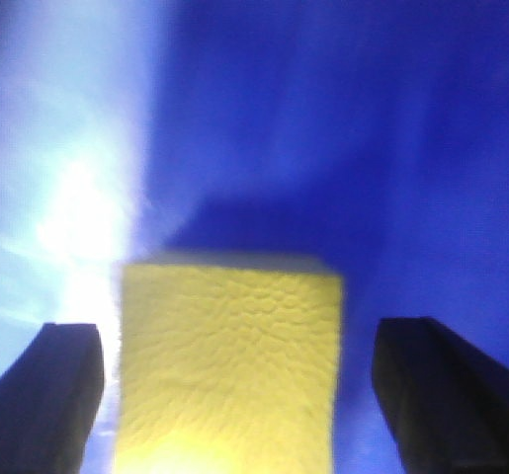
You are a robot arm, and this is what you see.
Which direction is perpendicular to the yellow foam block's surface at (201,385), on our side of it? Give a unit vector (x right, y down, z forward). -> [0.00, -0.08, -1.00]
